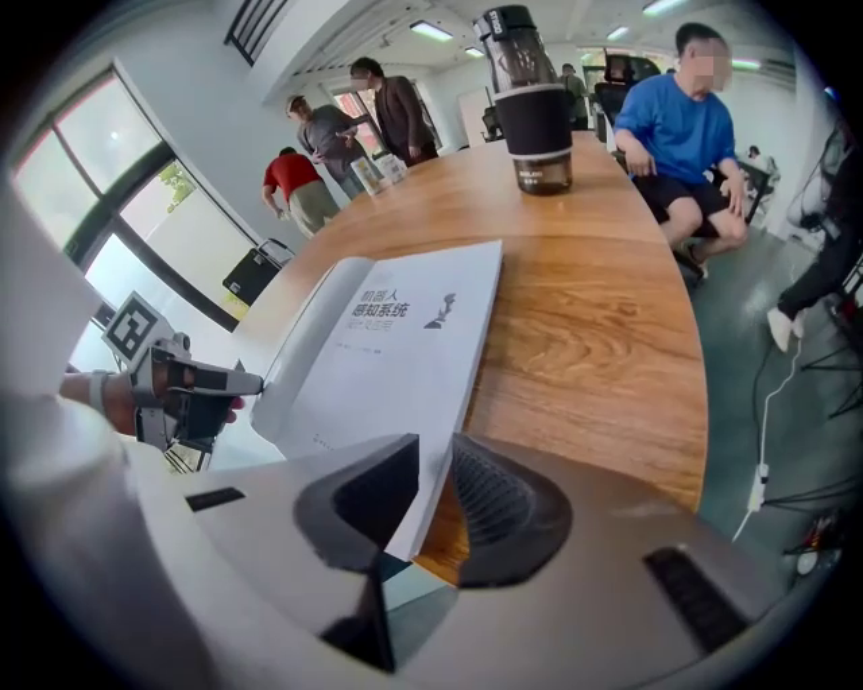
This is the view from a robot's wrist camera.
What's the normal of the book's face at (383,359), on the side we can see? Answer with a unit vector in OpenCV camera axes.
x=-0.40, y=-0.49, z=-0.77
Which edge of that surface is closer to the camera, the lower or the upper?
lower
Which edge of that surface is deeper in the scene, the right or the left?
left
